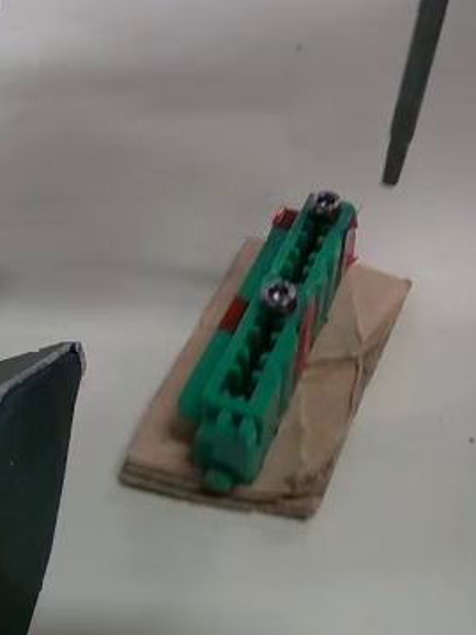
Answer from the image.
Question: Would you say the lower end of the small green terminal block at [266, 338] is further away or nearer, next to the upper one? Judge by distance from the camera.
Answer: Nearer

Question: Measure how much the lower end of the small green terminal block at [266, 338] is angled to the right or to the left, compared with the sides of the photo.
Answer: 24 degrees left

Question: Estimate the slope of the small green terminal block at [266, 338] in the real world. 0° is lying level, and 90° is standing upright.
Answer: 2 degrees

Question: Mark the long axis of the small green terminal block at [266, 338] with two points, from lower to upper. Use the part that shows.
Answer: [200, 485] and [331, 192]

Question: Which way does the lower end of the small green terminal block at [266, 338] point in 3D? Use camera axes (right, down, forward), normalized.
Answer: [-0.35, 0.72, -0.59]

